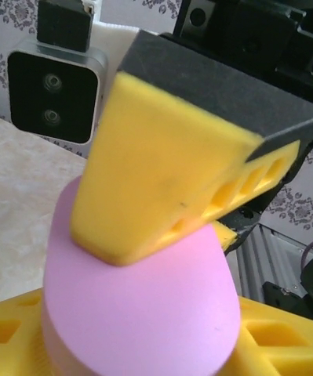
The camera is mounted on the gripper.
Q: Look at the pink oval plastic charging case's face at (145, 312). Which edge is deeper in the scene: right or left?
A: right
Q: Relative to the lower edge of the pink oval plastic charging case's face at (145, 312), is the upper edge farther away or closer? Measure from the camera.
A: farther away
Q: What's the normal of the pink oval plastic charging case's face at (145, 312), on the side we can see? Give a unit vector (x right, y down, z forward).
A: (0.20, -0.73, -0.65)
